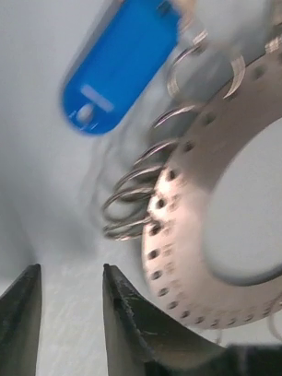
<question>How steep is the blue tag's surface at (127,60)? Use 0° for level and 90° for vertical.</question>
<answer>3 degrees</answer>
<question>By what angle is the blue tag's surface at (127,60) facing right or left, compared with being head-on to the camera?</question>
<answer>24 degrees right</answer>
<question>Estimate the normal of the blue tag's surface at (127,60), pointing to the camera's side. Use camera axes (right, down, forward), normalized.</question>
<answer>(0.42, 0.38, -0.82)</answer>
